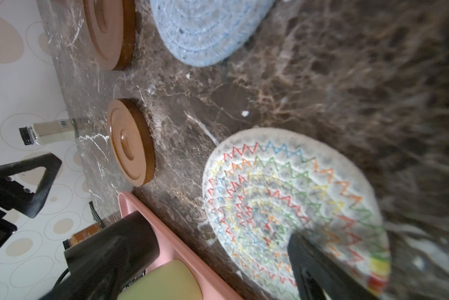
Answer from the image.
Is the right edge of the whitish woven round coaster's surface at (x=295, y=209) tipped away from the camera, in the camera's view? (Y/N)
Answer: N
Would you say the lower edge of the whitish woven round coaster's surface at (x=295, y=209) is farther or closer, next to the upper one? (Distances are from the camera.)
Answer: farther
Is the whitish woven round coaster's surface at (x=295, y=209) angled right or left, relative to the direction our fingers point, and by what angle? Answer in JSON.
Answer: {"direction": "left", "degrees": 40}
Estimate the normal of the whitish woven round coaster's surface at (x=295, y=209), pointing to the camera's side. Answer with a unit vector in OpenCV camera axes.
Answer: x=-0.58, y=0.28, z=-0.76
